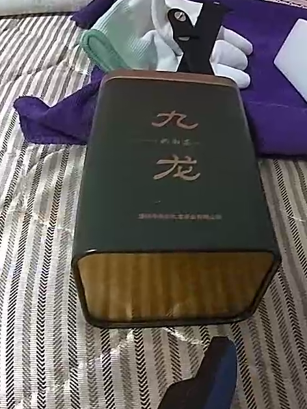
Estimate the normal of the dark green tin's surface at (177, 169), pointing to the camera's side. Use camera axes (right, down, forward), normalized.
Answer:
x=0.04, y=-0.65, z=-0.76
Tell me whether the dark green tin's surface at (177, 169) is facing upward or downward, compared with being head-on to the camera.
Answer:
Up
